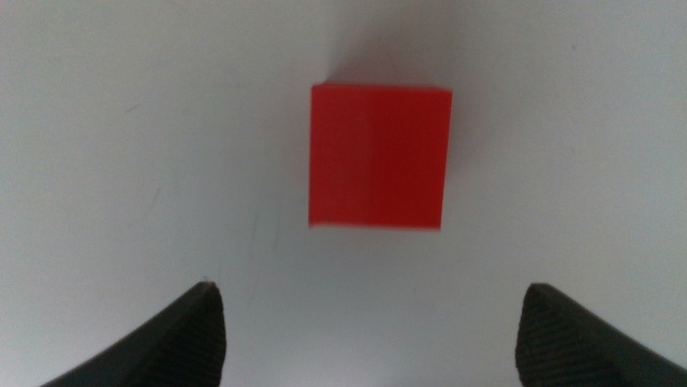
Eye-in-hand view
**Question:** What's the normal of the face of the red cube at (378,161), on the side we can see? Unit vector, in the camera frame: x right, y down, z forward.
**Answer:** x=-0.03, y=0.23, z=-0.97

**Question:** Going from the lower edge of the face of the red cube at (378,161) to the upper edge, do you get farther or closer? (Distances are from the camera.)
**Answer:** closer

